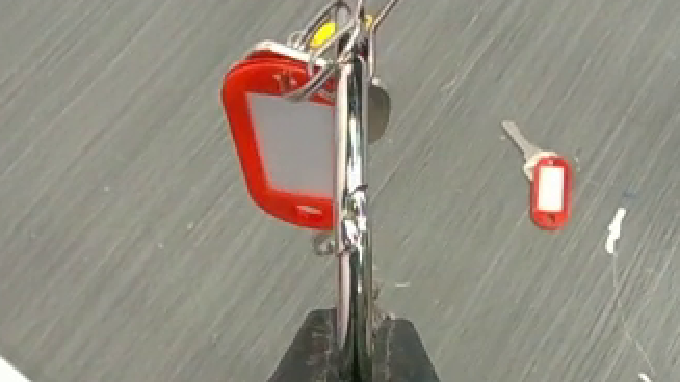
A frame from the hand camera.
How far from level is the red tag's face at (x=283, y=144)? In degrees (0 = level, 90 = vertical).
81°.
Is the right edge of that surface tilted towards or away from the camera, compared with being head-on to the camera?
Towards the camera.
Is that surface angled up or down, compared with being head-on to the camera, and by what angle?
50° down.
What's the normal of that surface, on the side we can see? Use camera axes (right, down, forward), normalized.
x=-0.28, y=0.76, z=-0.59
